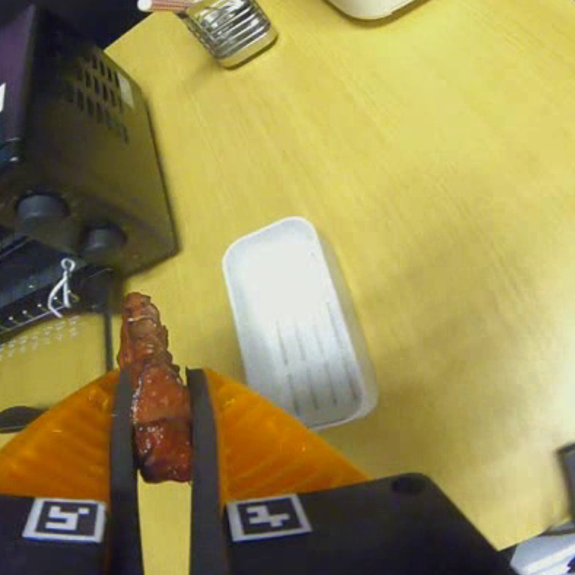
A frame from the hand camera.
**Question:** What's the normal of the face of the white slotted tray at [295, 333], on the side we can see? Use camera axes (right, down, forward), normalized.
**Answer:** (-0.34, -0.23, -0.91)

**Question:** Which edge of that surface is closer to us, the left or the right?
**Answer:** right

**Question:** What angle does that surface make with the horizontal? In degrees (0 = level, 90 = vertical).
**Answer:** 7 deg

